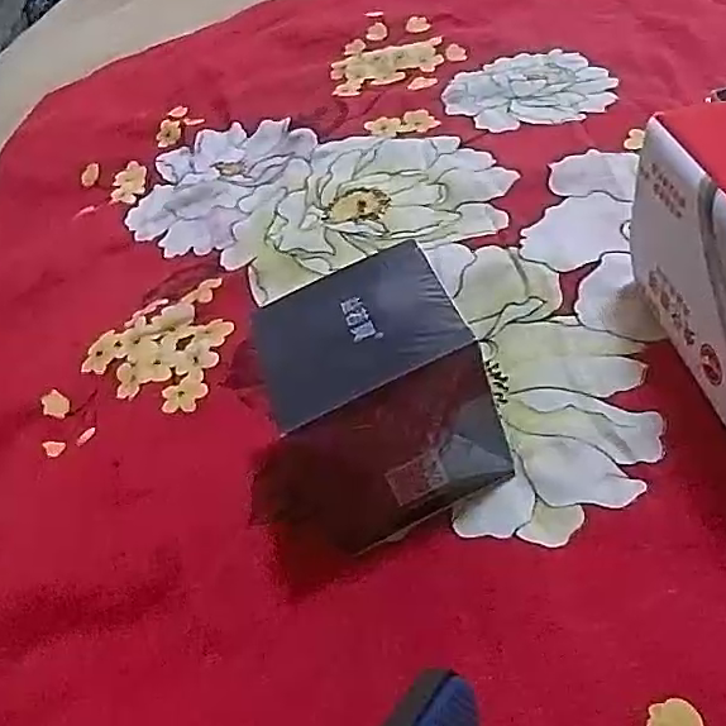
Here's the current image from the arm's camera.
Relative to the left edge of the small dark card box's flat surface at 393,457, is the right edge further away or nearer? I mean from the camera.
further away
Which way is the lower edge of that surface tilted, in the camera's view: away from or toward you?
away from me
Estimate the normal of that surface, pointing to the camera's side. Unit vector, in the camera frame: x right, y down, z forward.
(0.26, 0.55, -0.79)
